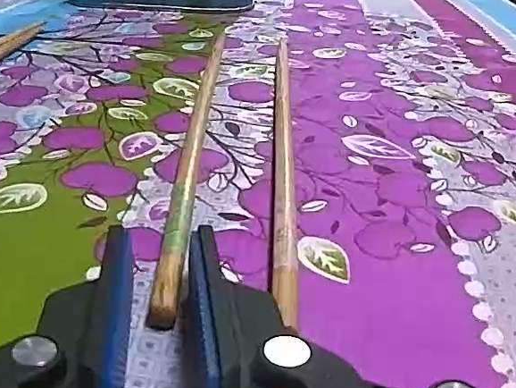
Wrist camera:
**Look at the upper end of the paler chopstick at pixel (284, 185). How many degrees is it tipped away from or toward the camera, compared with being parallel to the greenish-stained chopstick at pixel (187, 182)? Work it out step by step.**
Ends: upper (279, 36); lower (282, 334)
Axis, lower to upper (right, down, forward): [0.04, -0.50, 0.87]
Other ends: upper (216, 34); lower (155, 329)
Other axis, lower to upper: [-0.01, -0.51, 0.86]
Result: Away from the camera by 1°.

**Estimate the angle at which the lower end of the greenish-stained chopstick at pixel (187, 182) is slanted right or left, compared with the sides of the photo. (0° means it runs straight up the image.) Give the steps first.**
Ends: lower (155, 329); upper (216, 34)
Result: Left by 12°.

